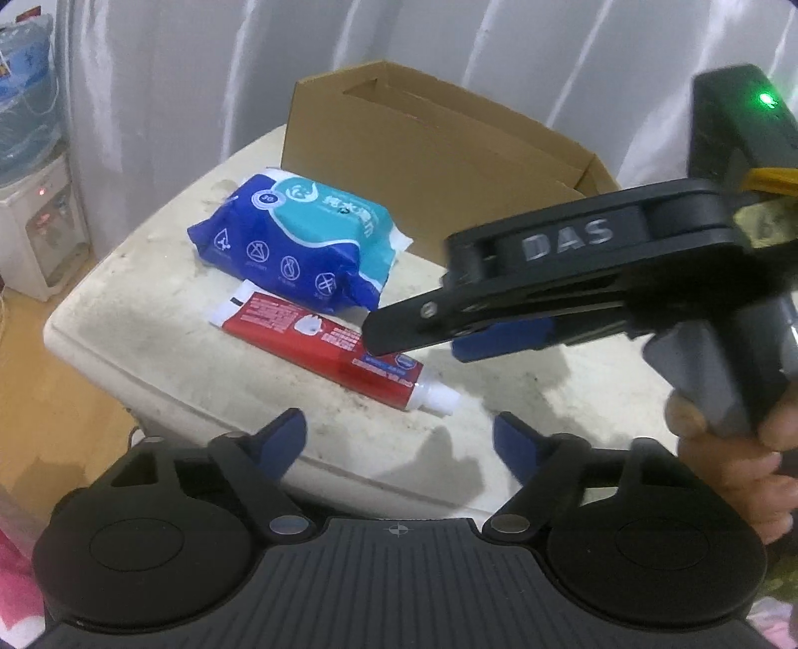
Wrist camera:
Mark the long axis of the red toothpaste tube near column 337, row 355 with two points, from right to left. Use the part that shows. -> column 453, row 411 and column 223, row 296
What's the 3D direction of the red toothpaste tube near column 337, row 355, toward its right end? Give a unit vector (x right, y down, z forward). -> [0.90, 0.43, -0.02]
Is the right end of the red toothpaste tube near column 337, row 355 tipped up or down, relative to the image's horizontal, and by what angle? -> Down by 27°.
